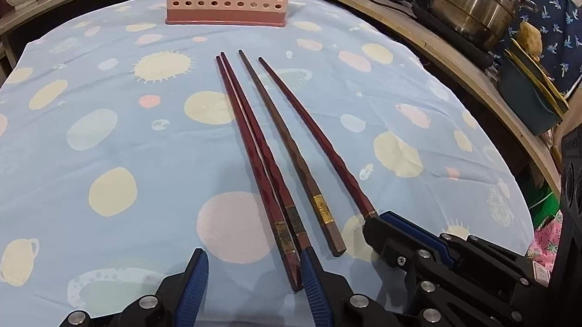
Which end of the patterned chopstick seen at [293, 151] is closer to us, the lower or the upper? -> The lower end
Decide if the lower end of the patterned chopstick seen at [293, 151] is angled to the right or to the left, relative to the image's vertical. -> To the right
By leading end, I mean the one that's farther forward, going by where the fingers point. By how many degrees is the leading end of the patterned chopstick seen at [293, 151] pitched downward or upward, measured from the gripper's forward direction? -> Upward by 42 degrees
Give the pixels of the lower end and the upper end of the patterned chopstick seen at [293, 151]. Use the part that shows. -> [341, 255] and [239, 50]
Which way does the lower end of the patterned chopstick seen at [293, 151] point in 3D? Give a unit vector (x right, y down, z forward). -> x=0.35, y=0.76, z=-0.55
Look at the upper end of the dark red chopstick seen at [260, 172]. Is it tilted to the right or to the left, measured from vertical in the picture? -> To the left
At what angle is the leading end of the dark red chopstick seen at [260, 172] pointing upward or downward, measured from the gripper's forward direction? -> Upward by 41 degrees
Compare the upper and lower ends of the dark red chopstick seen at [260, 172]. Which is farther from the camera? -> The upper end
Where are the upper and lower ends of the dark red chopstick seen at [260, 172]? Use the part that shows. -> [217, 56] and [301, 289]
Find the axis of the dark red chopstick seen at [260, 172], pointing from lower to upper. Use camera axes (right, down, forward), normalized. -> x=-0.34, y=-0.76, z=0.56
